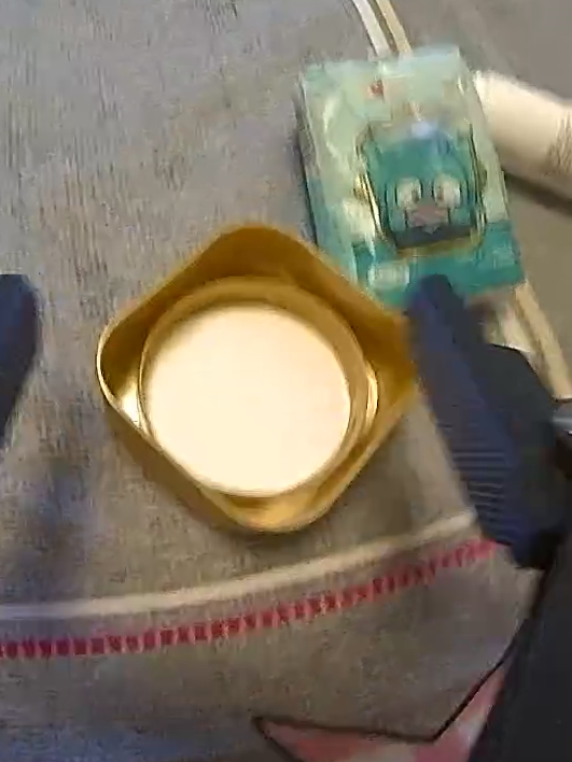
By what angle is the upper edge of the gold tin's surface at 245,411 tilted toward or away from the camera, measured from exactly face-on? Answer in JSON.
{"direction": "away", "degrees": 8}
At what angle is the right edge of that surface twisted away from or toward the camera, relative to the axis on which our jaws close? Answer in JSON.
{"direction": "away", "degrees": 2}
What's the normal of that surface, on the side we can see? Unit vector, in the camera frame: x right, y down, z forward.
x=0.13, y=-0.18, z=-0.97
